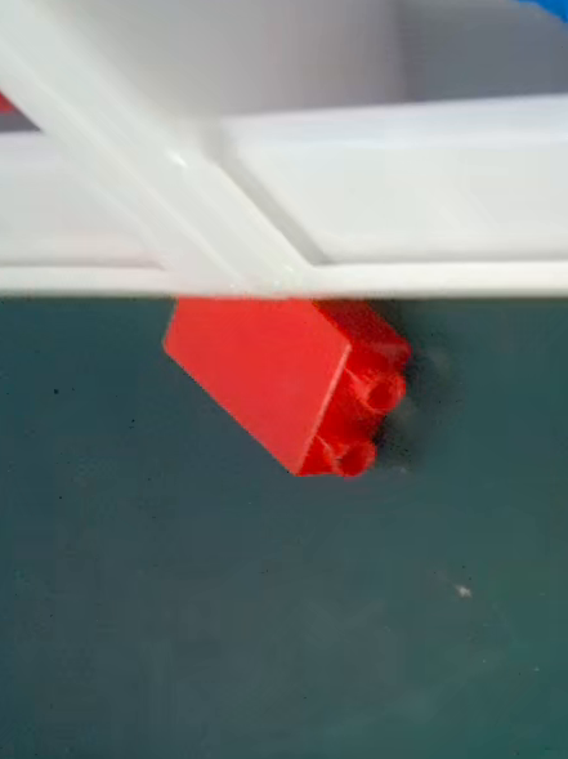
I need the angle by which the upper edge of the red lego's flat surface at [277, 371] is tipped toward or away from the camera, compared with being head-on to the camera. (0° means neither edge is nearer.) Toward by 1°
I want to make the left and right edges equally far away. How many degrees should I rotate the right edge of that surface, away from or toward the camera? Turn it away from the camera by 49°
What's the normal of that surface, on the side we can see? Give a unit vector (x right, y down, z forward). [-0.75, 0.02, -0.66]
